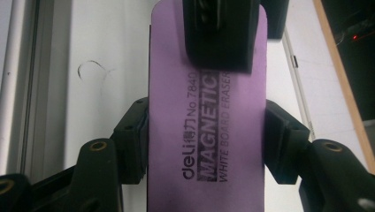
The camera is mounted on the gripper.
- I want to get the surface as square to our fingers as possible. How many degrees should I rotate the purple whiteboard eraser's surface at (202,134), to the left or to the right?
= 0°.
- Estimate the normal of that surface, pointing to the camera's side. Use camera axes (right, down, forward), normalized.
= [0.01, 0.05, -1.00]
